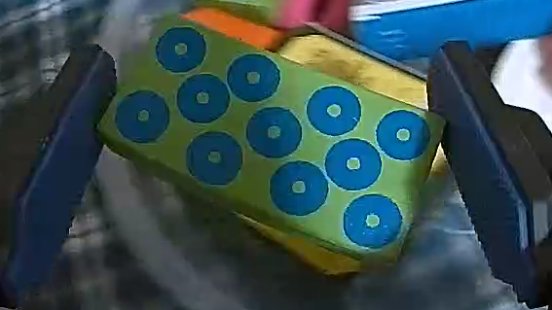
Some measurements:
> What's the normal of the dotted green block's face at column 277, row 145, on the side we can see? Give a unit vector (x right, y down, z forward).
x=-0.03, y=-0.26, z=-0.96
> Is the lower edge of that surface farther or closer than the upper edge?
Closer.
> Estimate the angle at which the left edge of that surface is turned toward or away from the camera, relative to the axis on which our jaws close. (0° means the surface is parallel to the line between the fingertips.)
2° away from the camera.
